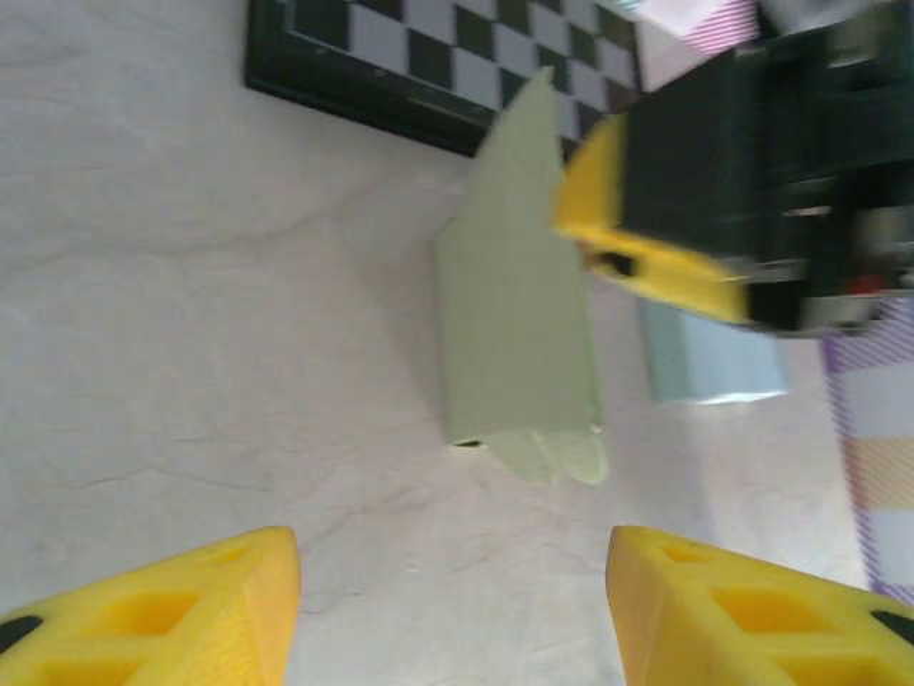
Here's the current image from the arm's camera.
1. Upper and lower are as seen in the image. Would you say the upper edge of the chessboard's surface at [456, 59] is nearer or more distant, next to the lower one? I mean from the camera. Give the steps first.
Normal (right, down, forward): x=0.54, y=-0.20, z=-0.82
Result: more distant
